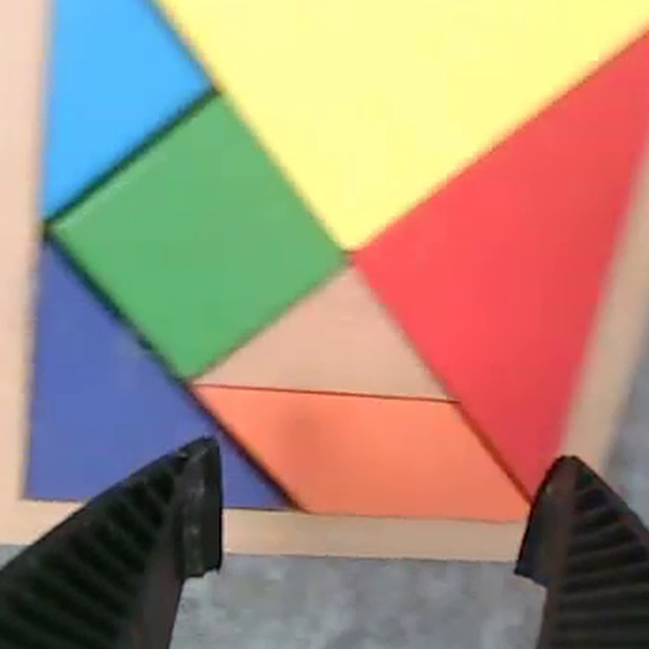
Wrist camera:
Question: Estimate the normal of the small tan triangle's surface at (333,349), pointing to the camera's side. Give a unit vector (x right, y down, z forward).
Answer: (0.27, 0.34, -0.90)

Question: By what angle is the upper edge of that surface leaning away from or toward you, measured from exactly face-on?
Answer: Toward by 22°.

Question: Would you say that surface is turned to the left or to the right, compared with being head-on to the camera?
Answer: Right.

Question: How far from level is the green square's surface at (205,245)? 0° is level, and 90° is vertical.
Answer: 1°.

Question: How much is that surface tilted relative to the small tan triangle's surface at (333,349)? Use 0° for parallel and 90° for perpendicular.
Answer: 3°.

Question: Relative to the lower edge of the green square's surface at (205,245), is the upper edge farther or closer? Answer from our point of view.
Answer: Closer.

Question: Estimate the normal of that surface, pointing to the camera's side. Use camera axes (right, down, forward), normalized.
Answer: (0.23, 0.35, -0.91)

